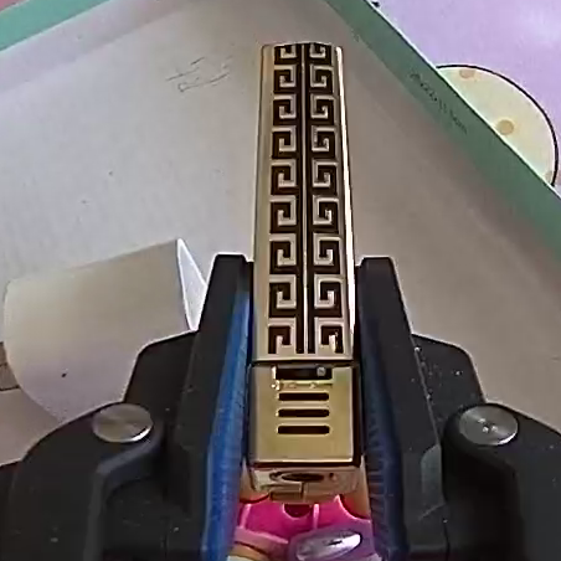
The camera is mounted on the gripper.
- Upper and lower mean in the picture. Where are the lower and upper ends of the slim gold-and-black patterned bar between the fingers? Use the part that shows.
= (x=300, y=500) and (x=308, y=41)
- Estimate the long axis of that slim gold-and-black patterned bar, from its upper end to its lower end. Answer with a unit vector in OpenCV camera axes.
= [-0.03, 0.91, -0.42]
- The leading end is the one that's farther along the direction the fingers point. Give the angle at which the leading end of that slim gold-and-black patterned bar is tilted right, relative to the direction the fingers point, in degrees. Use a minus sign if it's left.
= 2
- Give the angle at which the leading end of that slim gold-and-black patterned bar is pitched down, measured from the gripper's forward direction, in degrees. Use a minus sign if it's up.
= -35
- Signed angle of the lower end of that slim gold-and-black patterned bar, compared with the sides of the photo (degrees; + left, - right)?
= 1
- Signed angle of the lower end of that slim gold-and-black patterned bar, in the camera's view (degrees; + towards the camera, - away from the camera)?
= 28
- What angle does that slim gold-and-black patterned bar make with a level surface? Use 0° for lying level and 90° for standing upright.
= 7°.
